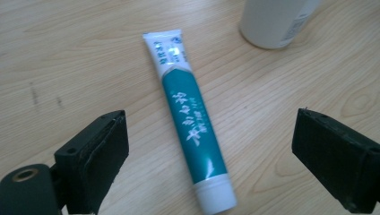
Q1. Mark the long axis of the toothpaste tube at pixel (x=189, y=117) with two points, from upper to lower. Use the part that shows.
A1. (x=160, y=28) and (x=220, y=211)

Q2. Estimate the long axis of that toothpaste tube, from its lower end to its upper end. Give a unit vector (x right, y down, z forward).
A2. [-0.29, -0.84, 0.46]

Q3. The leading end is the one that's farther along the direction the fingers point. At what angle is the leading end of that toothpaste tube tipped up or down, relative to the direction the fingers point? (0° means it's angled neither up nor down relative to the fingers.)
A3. 44 degrees up

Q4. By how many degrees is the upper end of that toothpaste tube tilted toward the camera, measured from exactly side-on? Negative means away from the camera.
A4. -30

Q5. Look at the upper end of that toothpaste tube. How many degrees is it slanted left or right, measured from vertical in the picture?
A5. 18 degrees left

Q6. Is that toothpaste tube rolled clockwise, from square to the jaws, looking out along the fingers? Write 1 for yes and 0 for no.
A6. 0

